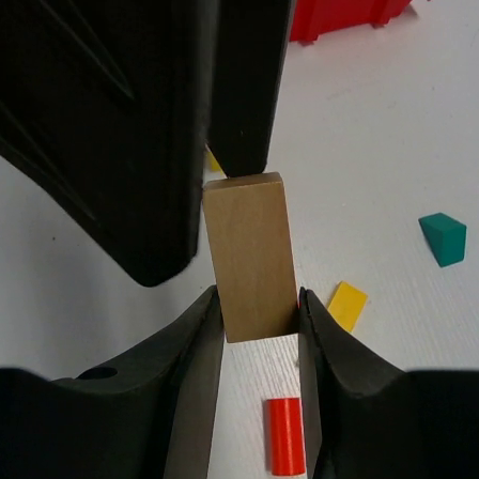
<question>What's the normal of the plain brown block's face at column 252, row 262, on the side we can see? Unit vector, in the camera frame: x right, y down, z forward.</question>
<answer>[0.04, 0.24, -0.97]</answer>
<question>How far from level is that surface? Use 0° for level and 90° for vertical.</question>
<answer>35°.</answer>
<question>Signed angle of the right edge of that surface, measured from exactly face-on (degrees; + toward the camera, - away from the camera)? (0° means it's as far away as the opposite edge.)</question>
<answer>-4</answer>
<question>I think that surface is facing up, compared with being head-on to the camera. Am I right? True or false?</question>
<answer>False.</answer>
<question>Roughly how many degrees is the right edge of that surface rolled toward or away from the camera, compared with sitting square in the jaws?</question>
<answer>8° away.</answer>
